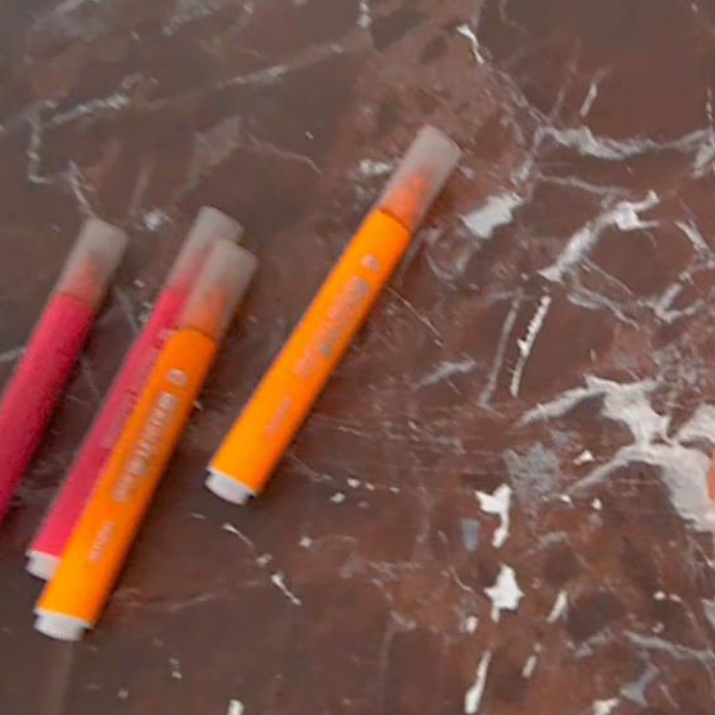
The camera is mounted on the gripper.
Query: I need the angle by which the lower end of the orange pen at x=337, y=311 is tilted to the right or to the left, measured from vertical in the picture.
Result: To the left by 31°.
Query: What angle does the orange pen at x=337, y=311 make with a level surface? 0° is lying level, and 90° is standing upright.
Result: 1°.
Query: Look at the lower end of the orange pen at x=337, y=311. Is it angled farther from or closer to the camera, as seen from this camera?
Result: Closer to the camera.
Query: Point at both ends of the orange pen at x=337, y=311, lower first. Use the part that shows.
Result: x=224, y=498 and x=444, y=135
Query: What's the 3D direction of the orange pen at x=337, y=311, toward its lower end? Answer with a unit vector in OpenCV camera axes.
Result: (-0.50, 0.84, -0.21)
